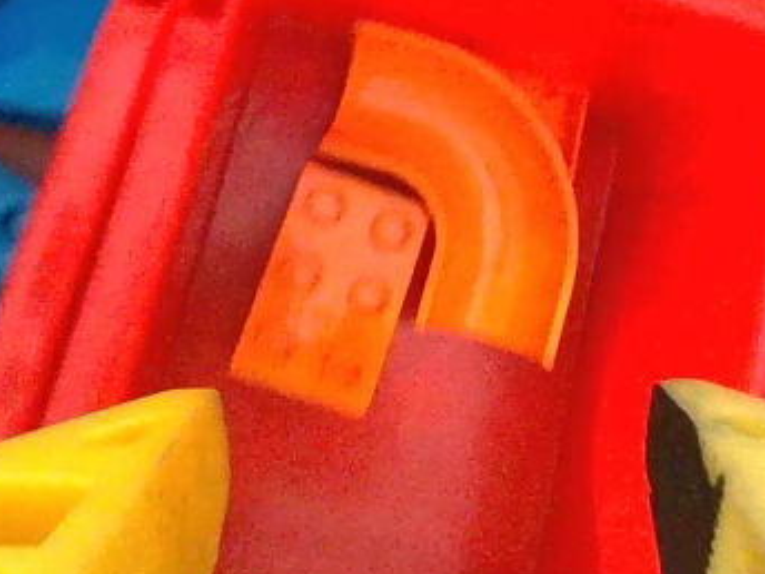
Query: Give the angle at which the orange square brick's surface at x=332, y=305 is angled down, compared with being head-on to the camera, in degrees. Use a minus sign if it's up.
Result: 2
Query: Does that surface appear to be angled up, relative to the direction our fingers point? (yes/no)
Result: Yes.
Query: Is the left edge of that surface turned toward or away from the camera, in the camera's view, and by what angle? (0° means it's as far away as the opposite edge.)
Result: 2 degrees toward.
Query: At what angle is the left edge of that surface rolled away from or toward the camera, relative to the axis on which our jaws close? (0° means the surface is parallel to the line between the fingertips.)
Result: 9 degrees toward.
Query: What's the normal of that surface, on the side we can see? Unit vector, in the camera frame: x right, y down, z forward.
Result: [0.09, 0.02, -1.00]
